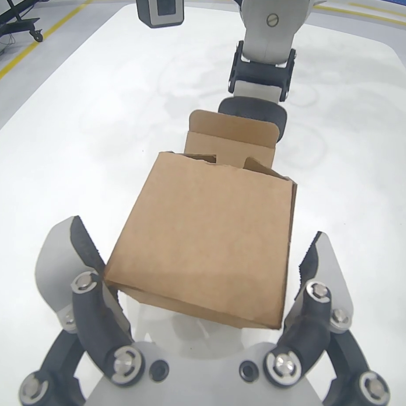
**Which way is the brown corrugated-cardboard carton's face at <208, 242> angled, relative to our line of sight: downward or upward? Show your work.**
Normal (right, down, forward): (0.02, -0.55, -0.84)
Result: upward

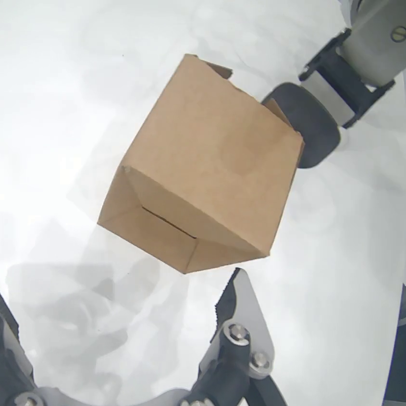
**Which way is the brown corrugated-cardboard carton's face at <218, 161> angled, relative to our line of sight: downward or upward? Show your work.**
Normal (right, down, forward): (0.52, -0.35, -0.78)
Result: upward

